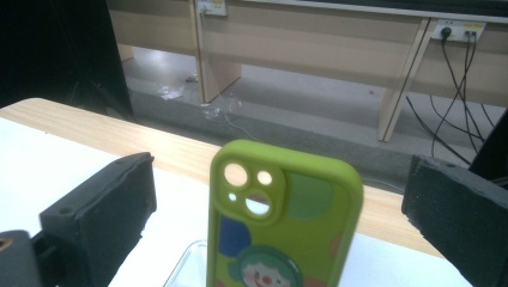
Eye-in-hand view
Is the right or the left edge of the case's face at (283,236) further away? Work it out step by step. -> Normal (right, down, forward): x=-0.30, y=0.35, z=-0.89
Result: the left edge
